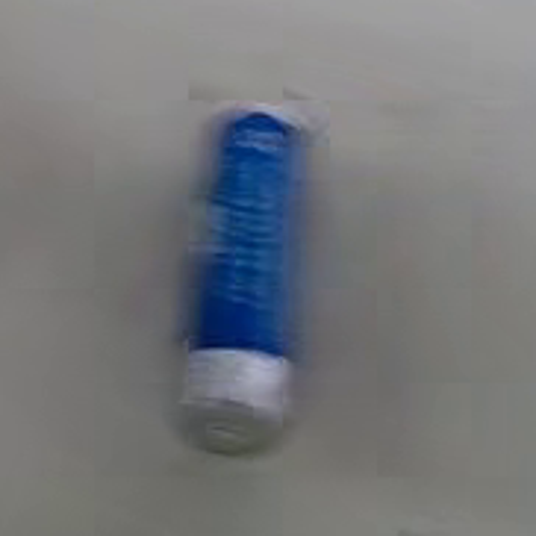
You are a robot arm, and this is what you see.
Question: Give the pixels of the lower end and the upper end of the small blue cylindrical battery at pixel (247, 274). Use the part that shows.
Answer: (228, 452) and (264, 104)

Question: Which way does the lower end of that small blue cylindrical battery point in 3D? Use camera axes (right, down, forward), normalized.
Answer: (-0.09, 0.87, -0.48)

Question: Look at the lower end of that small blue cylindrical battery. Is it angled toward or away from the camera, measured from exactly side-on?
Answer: toward

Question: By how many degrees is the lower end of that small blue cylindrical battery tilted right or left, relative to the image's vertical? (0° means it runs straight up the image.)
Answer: 6 degrees left

